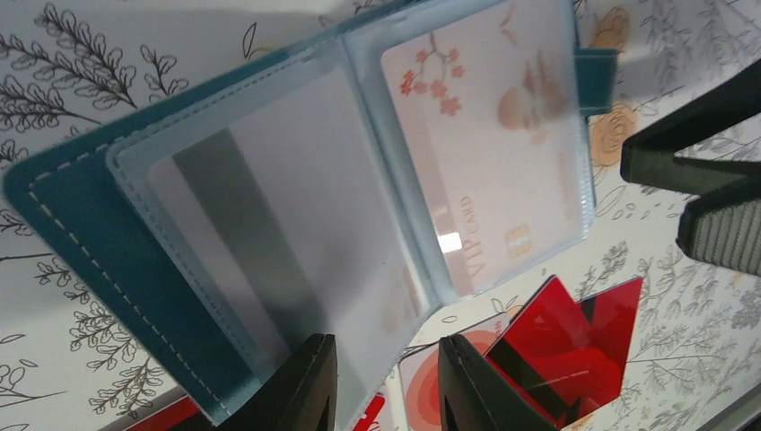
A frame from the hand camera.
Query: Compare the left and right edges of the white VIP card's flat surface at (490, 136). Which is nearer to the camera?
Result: left
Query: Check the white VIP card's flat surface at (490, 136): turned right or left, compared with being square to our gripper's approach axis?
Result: right
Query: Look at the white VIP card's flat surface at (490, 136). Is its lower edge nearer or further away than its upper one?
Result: further away
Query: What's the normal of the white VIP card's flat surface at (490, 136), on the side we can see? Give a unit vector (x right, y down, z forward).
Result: (0.30, 0.35, -0.89)
